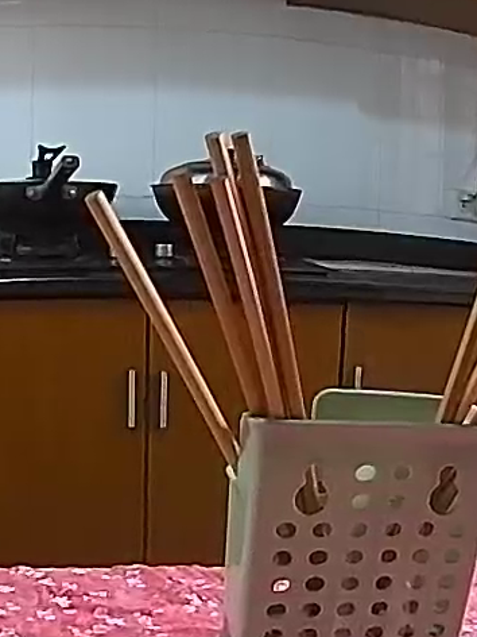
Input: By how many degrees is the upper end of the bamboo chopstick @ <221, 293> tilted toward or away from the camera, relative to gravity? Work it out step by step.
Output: Ends: upper <180, 176>; lower <260, 410>
Axis, lower to upper (right, down, forward): (-0.27, -0.84, -0.46)
Up: (0.05, -0.99, -0.10)
Result: toward the camera by 23 deg
